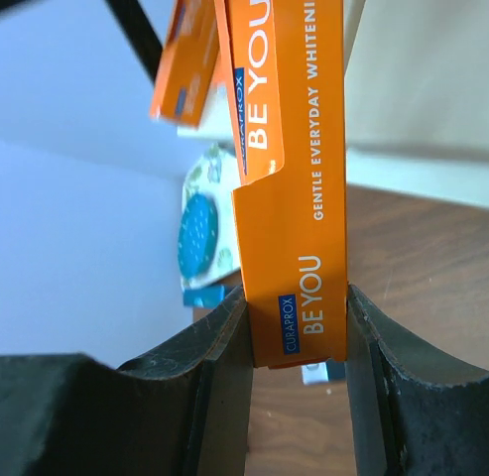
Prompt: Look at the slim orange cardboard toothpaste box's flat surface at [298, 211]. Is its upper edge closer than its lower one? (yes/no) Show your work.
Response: Normal (right, down, forward): x=-0.04, y=0.33, z=-0.94
Result: Yes.

